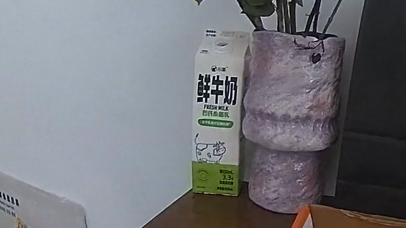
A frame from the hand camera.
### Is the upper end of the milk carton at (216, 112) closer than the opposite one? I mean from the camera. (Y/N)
Y

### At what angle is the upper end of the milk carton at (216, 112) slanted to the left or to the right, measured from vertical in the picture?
3° to the right

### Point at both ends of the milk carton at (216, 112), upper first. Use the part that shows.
(222, 30) and (215, 195)

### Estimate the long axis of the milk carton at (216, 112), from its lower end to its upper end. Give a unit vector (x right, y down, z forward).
[0.03, -0.98, -0.20]

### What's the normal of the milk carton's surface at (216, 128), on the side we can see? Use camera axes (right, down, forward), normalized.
[-0.25, 0.20, -0.95]

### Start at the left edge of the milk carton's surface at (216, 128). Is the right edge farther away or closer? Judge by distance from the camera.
closer

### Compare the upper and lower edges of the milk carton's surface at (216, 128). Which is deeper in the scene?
the lower edge

